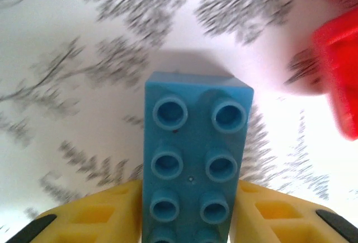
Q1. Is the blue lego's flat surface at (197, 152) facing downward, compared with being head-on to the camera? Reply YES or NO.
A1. YES

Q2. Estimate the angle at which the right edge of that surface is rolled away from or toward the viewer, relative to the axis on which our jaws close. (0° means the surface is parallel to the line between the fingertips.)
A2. 0°

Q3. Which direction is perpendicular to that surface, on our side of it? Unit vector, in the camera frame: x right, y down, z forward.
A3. [-0.01, 0.36, -0.93]

